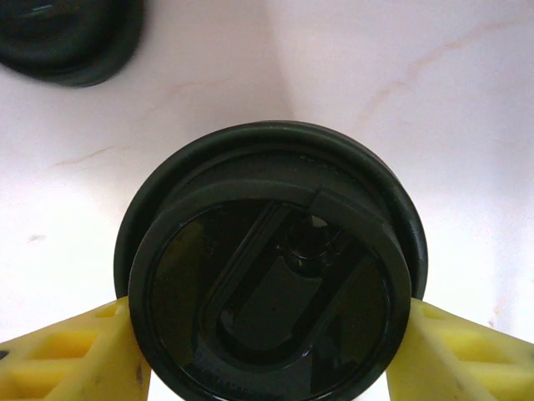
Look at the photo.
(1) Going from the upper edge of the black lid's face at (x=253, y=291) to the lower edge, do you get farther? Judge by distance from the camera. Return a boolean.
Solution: true
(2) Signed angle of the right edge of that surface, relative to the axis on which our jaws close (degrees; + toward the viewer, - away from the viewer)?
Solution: 1
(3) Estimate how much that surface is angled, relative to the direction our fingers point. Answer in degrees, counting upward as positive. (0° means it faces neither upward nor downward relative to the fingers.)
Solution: 12
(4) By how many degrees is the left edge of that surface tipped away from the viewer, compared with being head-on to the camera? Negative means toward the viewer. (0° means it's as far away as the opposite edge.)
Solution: 4
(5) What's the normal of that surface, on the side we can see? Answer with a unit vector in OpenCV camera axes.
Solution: (-0.03, 0.25, -0.97)
